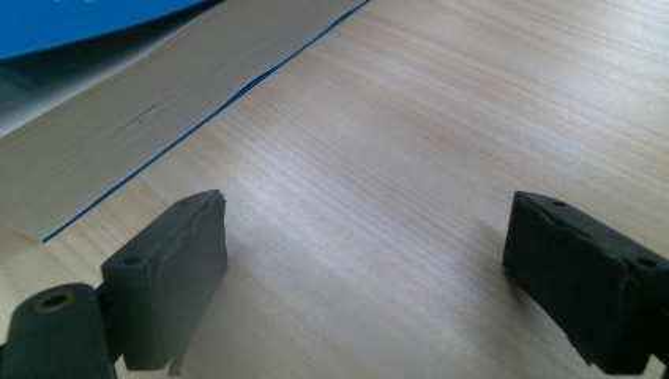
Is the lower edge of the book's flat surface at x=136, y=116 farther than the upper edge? Yes
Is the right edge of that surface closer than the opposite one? No
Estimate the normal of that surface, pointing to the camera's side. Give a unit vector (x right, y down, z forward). [0.74, 0.59, -0.33]
